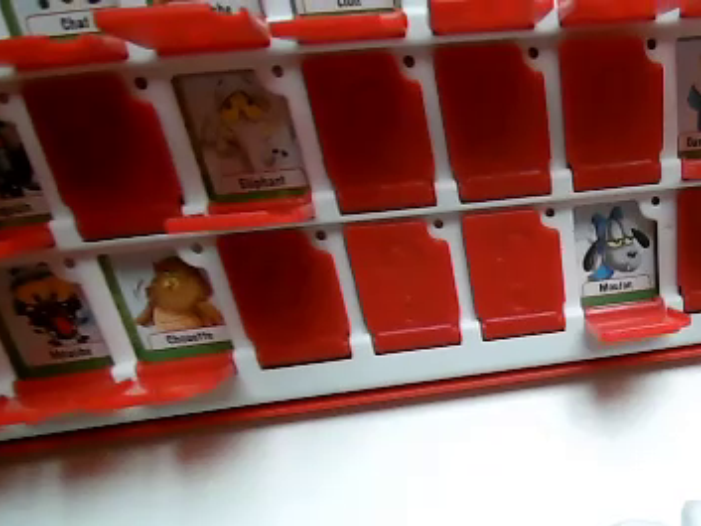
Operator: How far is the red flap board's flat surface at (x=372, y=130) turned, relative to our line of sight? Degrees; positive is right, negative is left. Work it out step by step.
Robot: Normal (right, down, forward): (-0.14, 0.21, -0.97)
Result: -6
